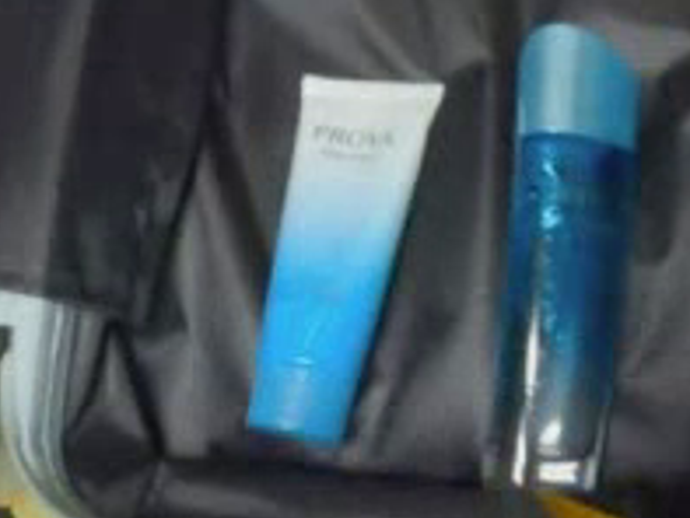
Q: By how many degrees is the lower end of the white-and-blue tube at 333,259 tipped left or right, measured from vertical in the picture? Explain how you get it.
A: Ends: lower 286,444; upper 377,72
Result: 14 deg left
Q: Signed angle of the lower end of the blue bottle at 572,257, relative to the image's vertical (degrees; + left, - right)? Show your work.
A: Ends: lower 547,489; upper 584,23
Result: 5
